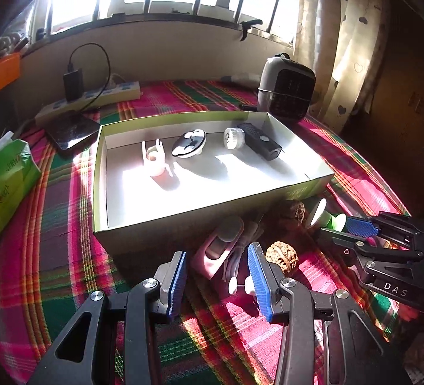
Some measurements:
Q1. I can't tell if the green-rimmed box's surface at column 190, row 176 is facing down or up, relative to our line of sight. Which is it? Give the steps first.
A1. Normal (right, down, forward): [0.15, -0.66, -0.74]
Result: Up.

